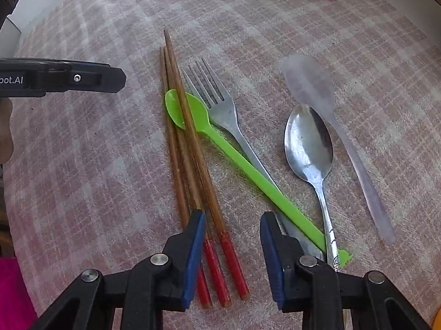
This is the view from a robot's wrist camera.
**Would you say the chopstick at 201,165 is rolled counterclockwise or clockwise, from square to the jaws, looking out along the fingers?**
Counterclockwise.

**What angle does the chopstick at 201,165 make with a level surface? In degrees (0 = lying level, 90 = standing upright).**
1 deg.

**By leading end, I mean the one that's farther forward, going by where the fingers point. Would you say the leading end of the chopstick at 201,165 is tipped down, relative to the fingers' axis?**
Nope.

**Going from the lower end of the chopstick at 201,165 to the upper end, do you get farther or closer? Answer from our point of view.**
Farther.

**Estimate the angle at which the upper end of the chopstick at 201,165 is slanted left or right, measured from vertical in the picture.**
17 deg left.

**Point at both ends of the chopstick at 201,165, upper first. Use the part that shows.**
164,29 and 245,300

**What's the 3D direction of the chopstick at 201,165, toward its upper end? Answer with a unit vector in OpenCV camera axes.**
x=-0.30, y=-0.91, z=0.28

